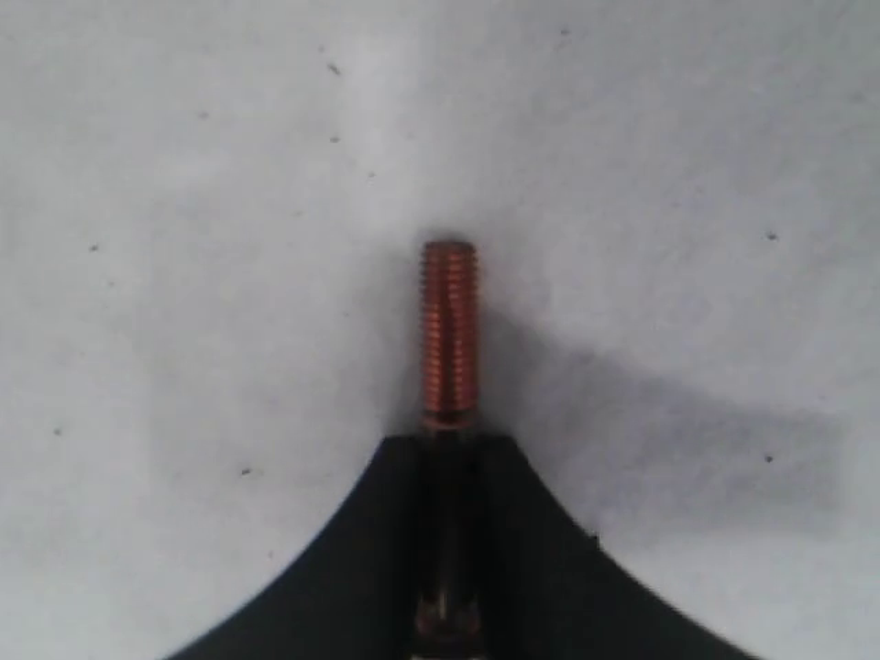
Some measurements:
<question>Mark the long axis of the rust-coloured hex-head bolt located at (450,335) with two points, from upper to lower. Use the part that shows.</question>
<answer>(448,241) and (452,431)</answer>
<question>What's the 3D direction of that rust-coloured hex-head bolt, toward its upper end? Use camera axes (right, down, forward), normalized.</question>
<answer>[-0.02, -0.98, -0.19]</answer>
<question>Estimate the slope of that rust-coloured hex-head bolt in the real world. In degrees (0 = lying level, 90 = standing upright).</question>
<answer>6 degrees</answer>
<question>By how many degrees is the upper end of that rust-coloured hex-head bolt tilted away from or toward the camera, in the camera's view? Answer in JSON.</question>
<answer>{"direction": "toward", "degrees": 11}</answer>
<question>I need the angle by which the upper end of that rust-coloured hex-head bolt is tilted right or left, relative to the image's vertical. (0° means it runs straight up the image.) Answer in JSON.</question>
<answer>{"direction": "left", "degrees": 1}</answer>
